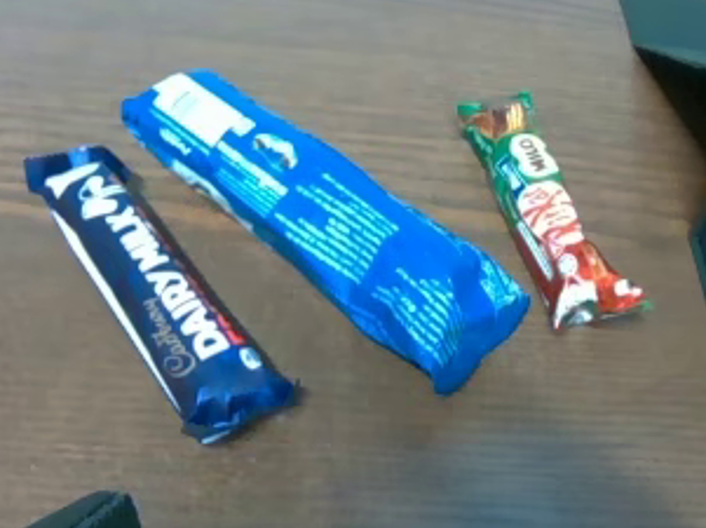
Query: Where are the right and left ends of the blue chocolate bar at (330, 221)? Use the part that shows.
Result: (502, 346) and (139, 82)
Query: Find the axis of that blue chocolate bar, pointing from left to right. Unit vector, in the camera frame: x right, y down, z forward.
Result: [0.73, 0.55, -0.41]
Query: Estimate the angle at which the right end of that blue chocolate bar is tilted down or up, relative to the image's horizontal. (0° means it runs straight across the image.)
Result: 36° down
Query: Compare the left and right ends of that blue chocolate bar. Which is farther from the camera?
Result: The left end
